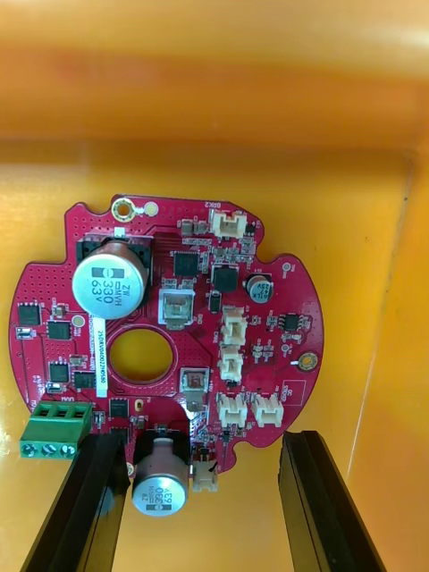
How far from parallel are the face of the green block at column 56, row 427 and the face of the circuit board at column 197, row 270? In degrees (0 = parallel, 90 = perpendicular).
79 degrees
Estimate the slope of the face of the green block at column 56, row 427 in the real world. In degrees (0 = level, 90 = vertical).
77 degrees
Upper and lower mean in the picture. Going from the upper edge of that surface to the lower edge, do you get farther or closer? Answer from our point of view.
closer
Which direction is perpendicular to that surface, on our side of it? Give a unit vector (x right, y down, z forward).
(0.19, -0.85, -0.49)
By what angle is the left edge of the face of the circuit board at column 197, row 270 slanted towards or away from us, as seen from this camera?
4 degrees towards
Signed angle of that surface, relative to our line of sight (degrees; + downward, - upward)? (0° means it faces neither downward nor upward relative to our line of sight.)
18
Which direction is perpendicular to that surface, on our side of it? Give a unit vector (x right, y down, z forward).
(0.11, 0.34, -0.93)
